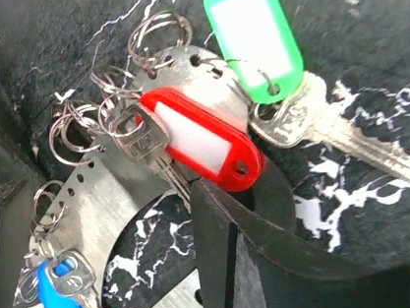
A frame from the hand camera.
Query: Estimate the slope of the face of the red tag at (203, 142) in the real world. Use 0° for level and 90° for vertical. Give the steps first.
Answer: Normal (right, down, forward): x=-0.48, y=0.30, z=-0.83
Up: x=-0.46, y=0.19, z=-0.87
Result: 7 deg
